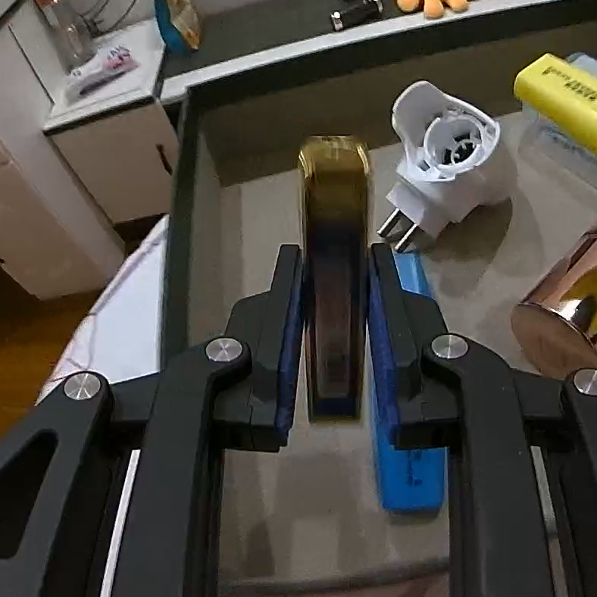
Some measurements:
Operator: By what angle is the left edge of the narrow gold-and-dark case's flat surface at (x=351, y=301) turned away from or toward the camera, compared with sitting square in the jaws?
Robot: toward by 1 deg
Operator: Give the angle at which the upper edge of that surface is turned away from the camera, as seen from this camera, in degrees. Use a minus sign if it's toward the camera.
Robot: -31
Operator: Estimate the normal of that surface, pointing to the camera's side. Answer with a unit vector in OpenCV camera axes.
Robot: (-0.02, 0.51, -0.86)
